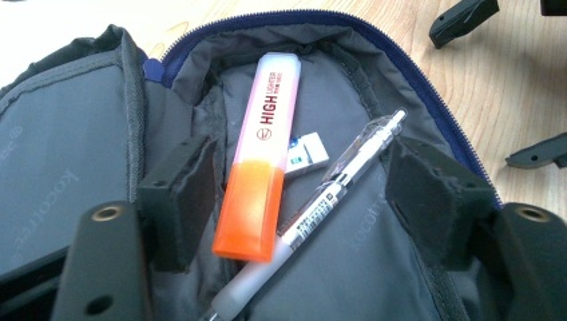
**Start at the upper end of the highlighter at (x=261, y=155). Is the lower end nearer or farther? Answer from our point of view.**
nearer

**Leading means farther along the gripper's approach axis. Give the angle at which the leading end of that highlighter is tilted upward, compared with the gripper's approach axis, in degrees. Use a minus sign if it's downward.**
42

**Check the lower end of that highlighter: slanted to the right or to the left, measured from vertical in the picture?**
left

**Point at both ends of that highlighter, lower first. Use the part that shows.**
(x=242, y=260) and (x=281, y=51)

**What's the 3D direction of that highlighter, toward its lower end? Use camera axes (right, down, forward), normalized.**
(-0.12, 0.86, -0.50)

